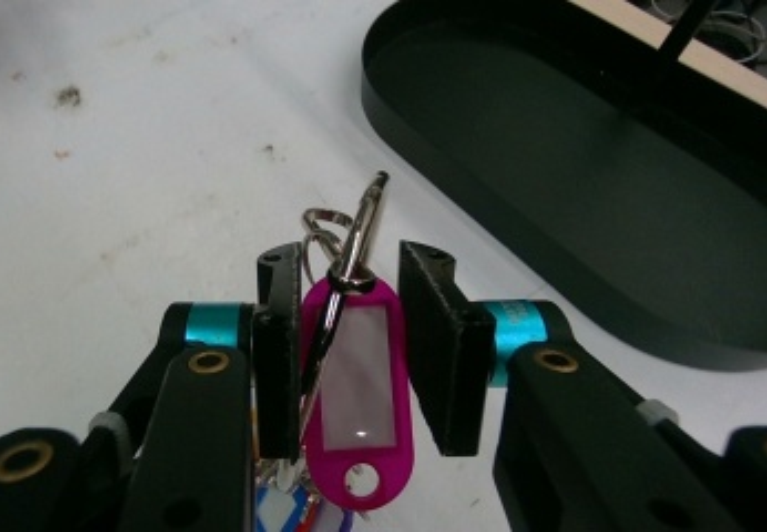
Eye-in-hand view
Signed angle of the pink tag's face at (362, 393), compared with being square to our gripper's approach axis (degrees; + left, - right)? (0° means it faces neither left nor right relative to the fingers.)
5
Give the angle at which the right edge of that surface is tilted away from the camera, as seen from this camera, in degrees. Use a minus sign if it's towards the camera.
3
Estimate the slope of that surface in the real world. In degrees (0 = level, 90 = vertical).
19 degrees
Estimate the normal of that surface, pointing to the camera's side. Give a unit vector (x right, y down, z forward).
x=0.10, y=-0.18, z=-0.98
